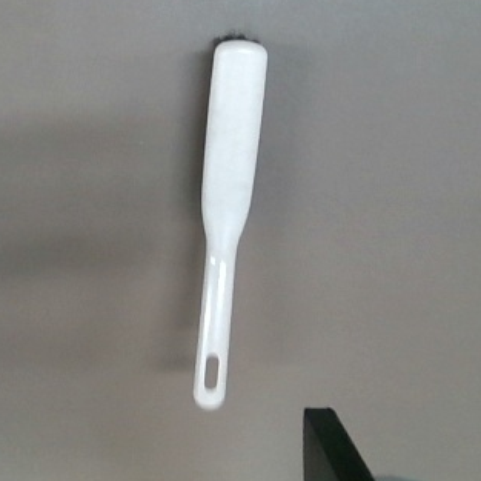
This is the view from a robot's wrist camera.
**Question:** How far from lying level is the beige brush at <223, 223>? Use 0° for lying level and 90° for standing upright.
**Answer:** 3°

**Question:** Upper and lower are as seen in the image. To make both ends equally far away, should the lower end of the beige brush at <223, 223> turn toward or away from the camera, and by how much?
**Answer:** turn it 17° toward the camera

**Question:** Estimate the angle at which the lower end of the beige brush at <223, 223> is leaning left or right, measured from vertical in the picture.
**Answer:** 5° left

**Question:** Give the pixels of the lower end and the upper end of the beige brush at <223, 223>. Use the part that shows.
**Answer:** <206, 409> and <240, 39>

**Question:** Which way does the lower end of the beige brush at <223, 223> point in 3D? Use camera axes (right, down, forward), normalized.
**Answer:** (-0.10, 0.95, 0.29)

